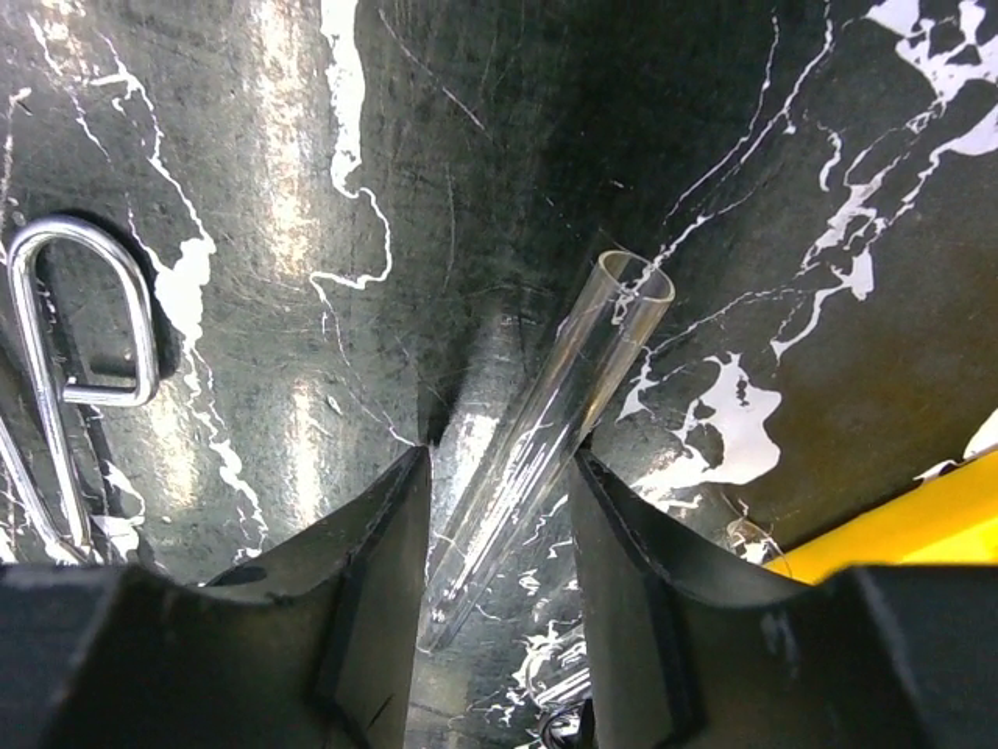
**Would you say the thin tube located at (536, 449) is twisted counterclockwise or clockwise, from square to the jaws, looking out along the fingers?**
Clockwise.

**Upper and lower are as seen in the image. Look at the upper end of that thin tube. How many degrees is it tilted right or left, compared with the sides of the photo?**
Right by 31 degrees.

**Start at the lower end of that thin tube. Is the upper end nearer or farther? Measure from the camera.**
Nearer.

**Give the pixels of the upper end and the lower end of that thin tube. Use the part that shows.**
(648, 261) and (419, 644)

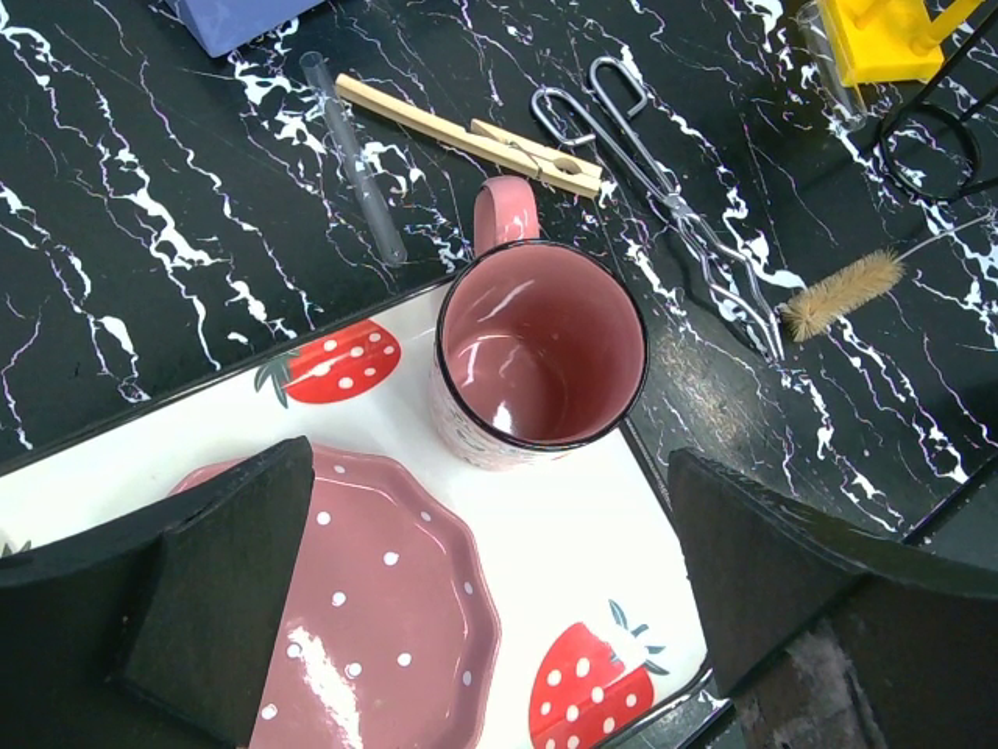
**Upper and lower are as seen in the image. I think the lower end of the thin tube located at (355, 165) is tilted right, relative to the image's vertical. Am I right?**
Yep.

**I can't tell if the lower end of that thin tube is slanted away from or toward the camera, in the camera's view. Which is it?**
Toward the camera.

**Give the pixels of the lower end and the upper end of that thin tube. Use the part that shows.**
(397, 265) and (308, 52)

